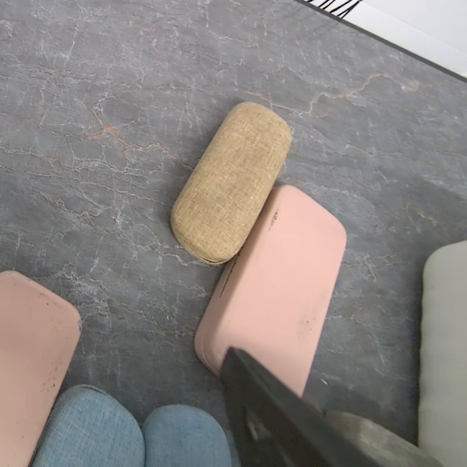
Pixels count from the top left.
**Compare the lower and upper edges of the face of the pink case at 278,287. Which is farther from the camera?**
The upper edge

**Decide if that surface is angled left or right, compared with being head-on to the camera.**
Right

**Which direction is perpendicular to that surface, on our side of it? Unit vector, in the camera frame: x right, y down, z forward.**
[0.55, -0.26, -0.79]

